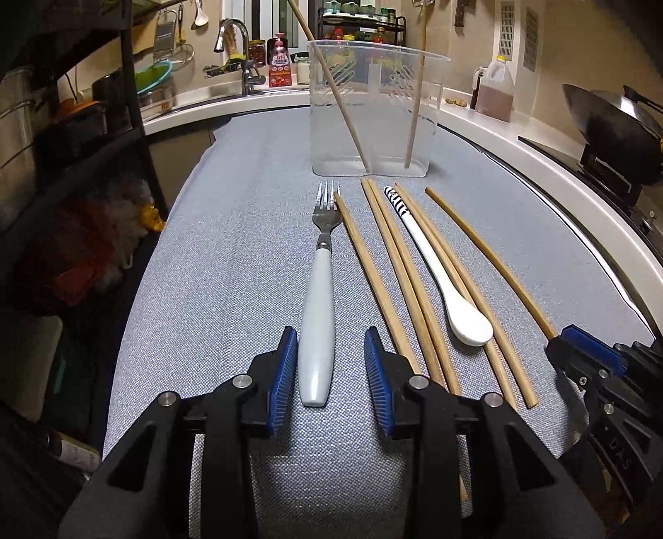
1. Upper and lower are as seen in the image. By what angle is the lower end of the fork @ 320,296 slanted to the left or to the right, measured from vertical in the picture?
left by 4°
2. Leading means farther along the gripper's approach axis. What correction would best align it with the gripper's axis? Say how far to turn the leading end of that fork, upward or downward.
turn it down by 27°
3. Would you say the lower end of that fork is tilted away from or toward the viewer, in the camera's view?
toward
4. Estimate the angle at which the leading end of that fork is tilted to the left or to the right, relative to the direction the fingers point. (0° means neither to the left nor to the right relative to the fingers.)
right by 2°
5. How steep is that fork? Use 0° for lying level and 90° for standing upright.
2°
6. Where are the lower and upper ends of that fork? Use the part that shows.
313,407 and 328,184
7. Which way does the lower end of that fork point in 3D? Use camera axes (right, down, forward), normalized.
(-0.02, 0.68, -0.73)
